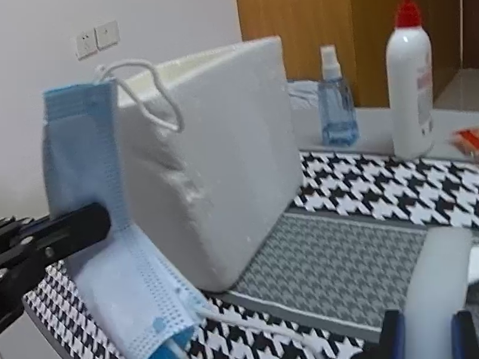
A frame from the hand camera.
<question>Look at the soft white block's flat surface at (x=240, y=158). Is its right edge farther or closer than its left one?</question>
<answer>Farther.</answer>
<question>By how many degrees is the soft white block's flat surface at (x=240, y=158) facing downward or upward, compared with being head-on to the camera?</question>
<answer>0°.</answer>
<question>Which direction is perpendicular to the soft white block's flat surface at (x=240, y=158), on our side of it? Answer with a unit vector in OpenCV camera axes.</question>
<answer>x=0.80, y=0.02, z=-0.59</answer>
